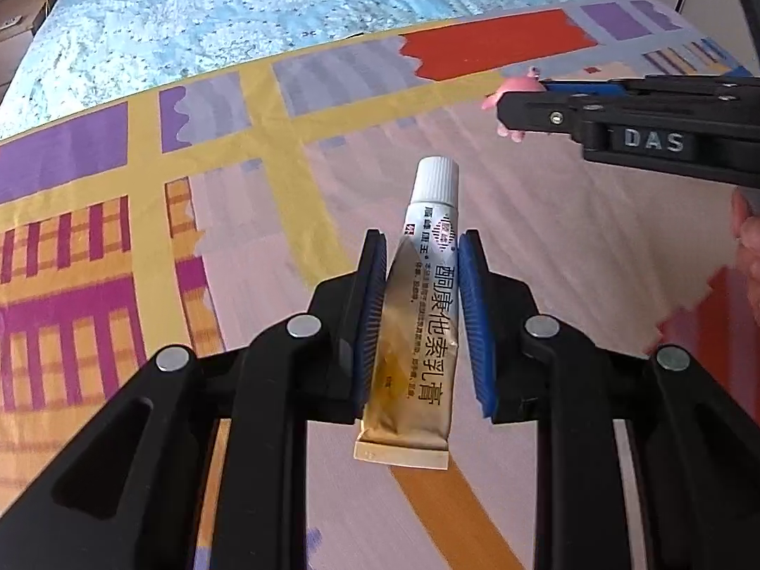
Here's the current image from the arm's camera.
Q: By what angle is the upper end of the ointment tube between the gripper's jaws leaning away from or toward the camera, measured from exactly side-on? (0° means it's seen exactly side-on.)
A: Away by 27°.
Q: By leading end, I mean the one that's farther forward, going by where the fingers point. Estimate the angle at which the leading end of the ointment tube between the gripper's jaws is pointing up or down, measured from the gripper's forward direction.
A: Up by 28°.
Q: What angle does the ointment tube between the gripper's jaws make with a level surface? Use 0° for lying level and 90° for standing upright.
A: 2°.
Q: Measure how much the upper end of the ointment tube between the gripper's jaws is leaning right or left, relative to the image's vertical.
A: Right by 8°.
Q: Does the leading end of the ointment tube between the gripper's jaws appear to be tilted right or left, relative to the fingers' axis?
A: Right.
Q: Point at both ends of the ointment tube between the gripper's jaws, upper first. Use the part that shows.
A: x=443, y=156 and x=398, y=467
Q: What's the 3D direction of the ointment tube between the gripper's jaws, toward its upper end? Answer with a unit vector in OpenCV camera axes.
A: [0.18, -0.88, 0.44]
